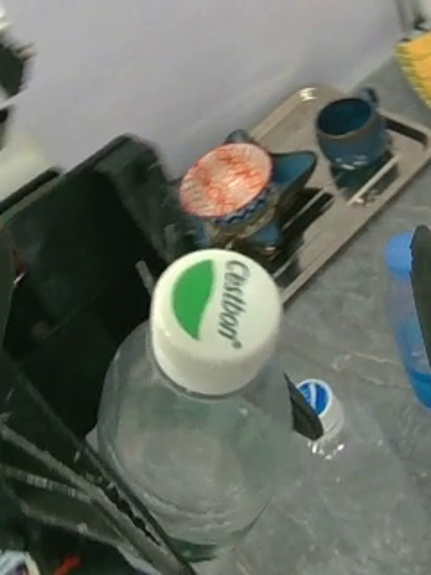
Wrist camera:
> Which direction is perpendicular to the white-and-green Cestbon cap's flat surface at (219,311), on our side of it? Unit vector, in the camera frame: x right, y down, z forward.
(0.07, -0.37, -0.93)
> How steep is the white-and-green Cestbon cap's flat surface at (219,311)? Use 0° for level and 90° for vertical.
30°
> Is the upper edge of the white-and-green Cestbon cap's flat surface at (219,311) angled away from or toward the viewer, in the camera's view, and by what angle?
20° away
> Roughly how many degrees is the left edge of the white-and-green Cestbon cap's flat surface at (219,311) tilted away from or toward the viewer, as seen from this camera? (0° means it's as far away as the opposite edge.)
4° toward
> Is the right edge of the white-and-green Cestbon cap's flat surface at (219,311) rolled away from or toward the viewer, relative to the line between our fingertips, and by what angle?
4° away
